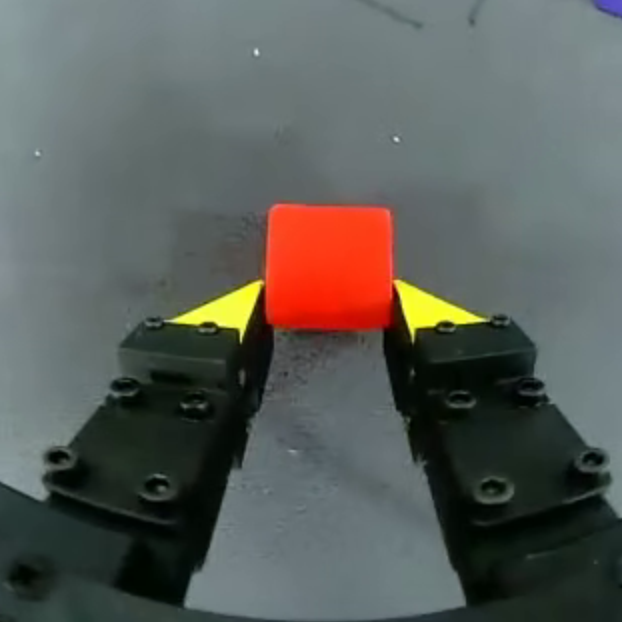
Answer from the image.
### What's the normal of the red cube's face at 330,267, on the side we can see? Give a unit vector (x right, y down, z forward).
[0.00, -0.02, -1.00]

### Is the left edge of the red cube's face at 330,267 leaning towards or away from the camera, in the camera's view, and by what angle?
towards by 3 deg

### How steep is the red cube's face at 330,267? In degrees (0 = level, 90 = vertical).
1 deg

